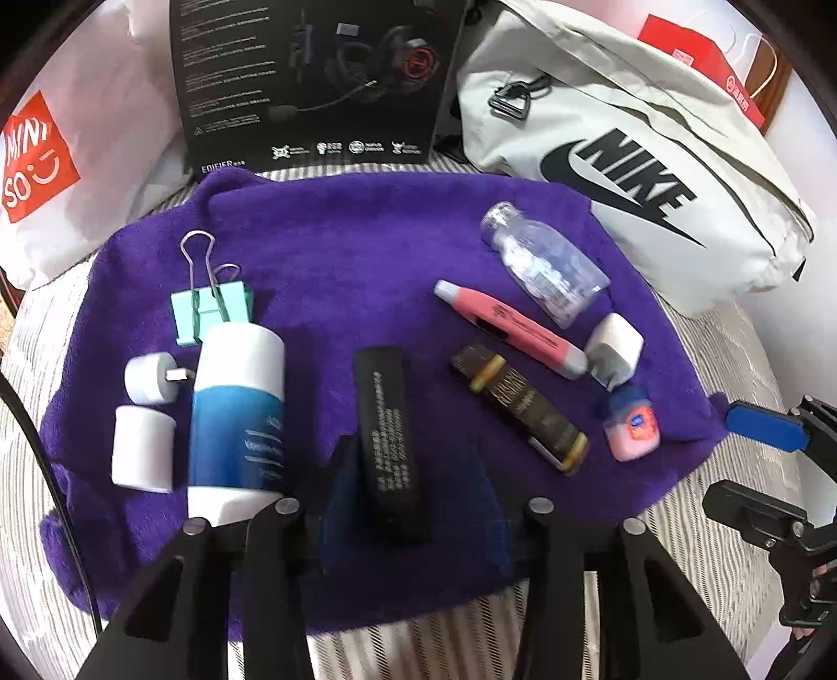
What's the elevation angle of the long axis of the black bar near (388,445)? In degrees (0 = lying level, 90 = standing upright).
1°

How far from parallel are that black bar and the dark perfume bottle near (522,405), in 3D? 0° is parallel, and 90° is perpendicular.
36°

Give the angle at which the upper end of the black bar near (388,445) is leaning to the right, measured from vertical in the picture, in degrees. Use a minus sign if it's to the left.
-9

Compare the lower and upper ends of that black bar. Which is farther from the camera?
the upper end

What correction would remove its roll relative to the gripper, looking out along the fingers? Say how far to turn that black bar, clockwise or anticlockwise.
turn it 13° clockwise

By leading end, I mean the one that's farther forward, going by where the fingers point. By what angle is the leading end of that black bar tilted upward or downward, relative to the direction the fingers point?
50° upward

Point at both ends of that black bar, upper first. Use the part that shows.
(374,346) and (404,543)

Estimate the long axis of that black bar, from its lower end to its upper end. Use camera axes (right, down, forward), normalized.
x=-0.17, y=-0.86, z=0.47

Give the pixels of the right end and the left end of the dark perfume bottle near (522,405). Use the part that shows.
(582,463) and (460,348)

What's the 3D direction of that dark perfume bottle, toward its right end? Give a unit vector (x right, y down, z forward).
x=0.72, y=0.65, z=-0.25

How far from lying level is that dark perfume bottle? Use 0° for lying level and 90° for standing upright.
0°

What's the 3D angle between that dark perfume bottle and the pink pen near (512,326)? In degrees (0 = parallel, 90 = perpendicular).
14°

